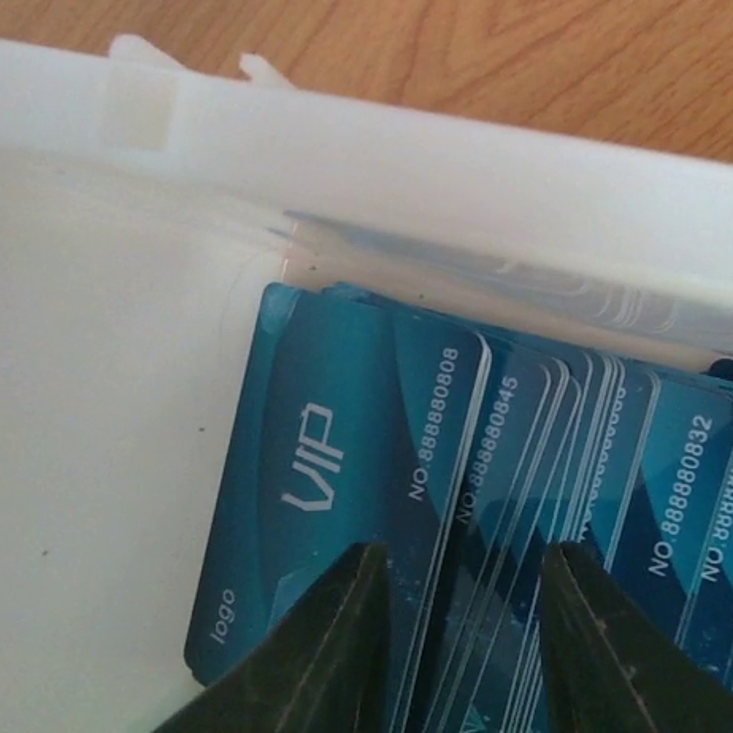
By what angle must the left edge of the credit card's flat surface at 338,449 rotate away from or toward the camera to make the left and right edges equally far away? turn it toward the camera by 28 degrees
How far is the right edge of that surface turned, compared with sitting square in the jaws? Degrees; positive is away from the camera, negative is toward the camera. -16
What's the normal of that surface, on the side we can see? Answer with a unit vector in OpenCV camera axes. (-0.43, 0.01, -0.90)
